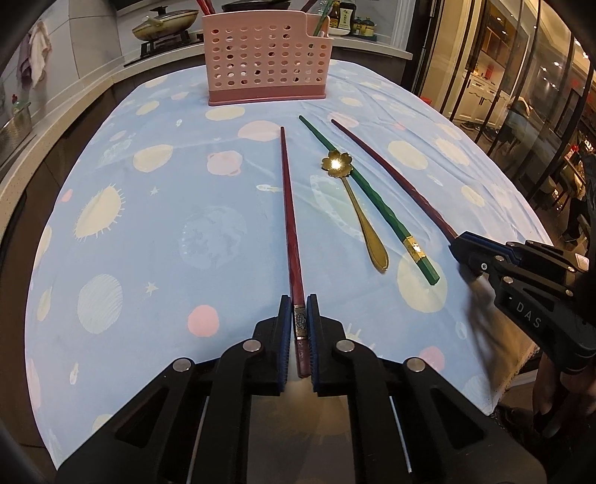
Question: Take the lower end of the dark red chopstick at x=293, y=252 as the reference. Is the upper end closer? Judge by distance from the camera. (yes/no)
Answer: No.

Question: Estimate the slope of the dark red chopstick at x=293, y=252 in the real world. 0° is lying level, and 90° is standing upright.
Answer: 1°.

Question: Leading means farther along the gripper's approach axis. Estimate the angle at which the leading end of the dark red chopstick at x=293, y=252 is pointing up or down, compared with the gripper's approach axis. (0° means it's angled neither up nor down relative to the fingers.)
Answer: Up by 40°.

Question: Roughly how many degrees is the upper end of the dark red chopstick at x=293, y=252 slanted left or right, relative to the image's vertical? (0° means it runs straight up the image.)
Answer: Left by 5°.

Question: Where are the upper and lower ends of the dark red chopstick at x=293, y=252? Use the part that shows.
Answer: x=281, y=127 and x=305, y=377

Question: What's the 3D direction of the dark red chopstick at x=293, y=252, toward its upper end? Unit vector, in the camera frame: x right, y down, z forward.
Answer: (-0.09, -0.82, 0.56)

